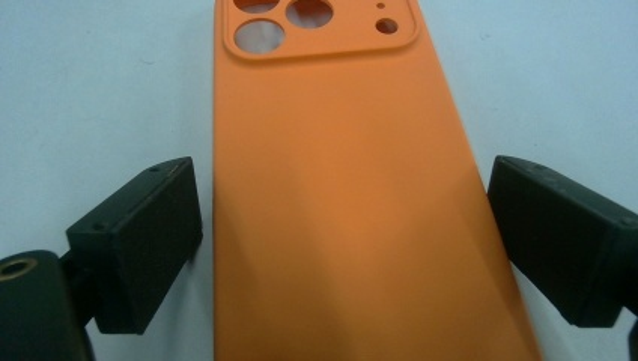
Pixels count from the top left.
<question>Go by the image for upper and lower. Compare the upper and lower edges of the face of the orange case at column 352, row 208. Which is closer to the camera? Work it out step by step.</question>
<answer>Normal (right, down, forward): (0.00, -0.41, -0.91)
Result: Lower</answer>
